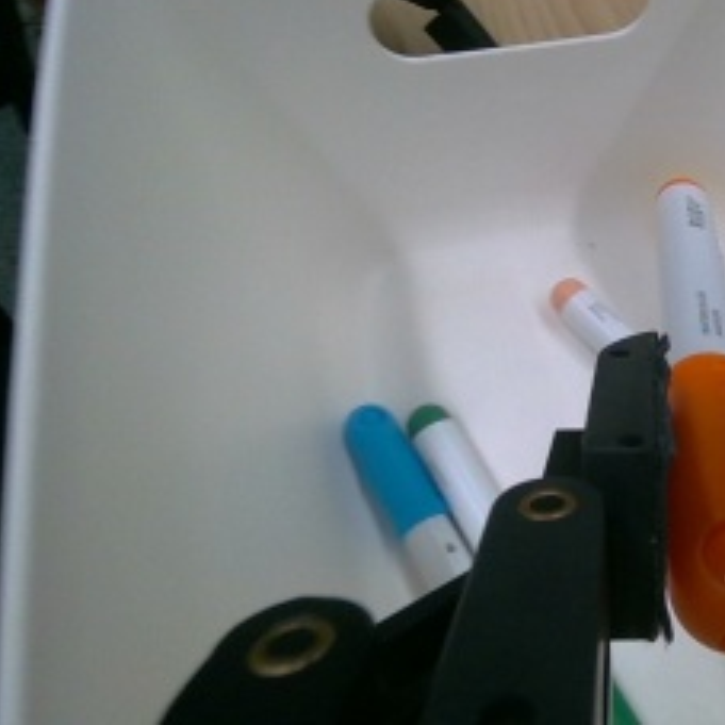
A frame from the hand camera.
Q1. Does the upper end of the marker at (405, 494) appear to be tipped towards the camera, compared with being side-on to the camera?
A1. no

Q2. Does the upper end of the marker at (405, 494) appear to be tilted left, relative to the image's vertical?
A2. yes

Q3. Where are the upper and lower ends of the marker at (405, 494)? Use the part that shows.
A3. (356, 410) and (453, 578)

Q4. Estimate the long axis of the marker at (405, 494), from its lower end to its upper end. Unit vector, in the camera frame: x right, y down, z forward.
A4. x=-0.41, y=-0.74, z=0.53

